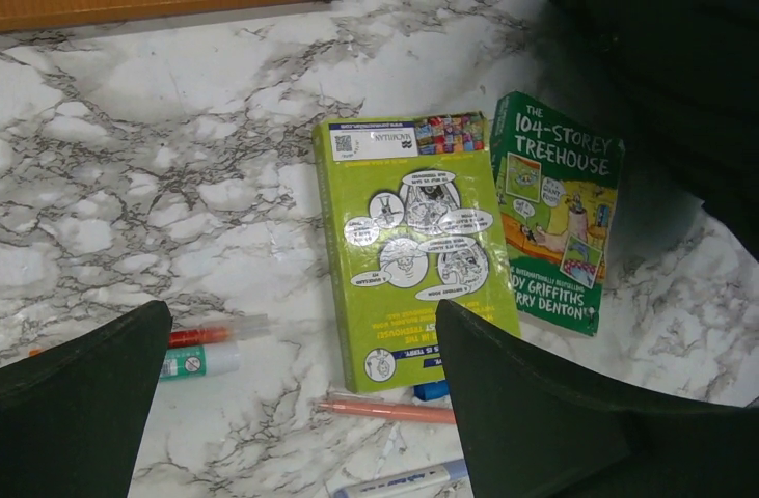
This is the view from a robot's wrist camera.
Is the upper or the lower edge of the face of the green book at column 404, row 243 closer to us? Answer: Lower.
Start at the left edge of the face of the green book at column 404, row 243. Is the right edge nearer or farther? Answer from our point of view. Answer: Farther.
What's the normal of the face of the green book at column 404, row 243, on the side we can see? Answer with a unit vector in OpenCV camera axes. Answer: [0.32, -0.13, -0.94]
